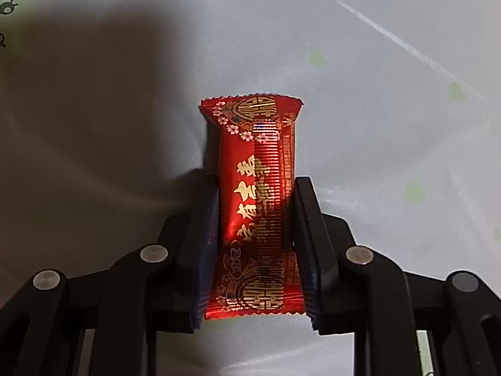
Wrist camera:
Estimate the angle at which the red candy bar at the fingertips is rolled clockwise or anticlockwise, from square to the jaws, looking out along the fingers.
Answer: 2 deg anticlockwise
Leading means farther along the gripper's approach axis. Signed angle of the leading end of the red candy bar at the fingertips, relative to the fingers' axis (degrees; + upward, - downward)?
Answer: 55
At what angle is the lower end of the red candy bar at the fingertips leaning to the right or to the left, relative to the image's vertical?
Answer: 2 deg right
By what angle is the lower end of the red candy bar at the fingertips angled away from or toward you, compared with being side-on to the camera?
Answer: 2 deg toward
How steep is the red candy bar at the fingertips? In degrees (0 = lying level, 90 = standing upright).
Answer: 3 deg
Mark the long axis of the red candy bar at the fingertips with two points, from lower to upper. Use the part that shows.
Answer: (259, 319) and (252, 94)
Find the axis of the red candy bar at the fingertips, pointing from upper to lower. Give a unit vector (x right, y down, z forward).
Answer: x=0.03, y=1.00, z=-0.08
